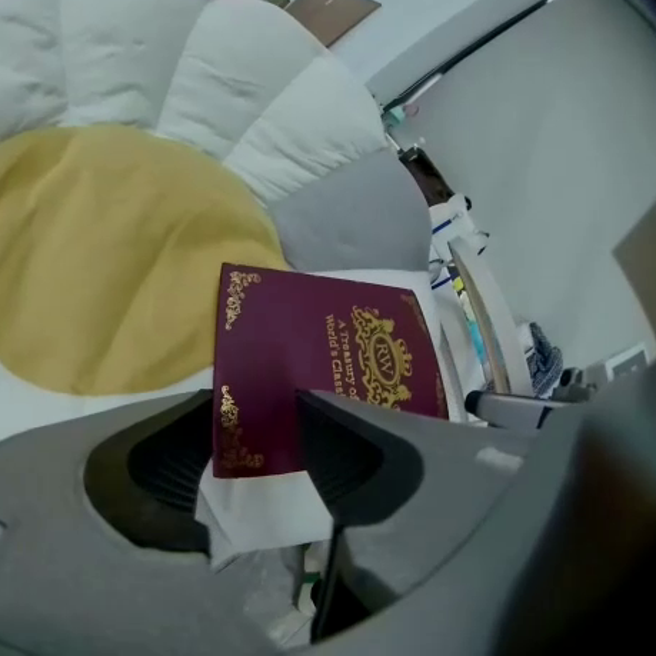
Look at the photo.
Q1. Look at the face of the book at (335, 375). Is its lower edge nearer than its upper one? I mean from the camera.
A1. Yes

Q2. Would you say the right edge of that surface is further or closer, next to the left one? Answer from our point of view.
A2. Further

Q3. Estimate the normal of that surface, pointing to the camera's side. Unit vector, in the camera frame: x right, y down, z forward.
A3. [0.51, -0.33, -0.79]

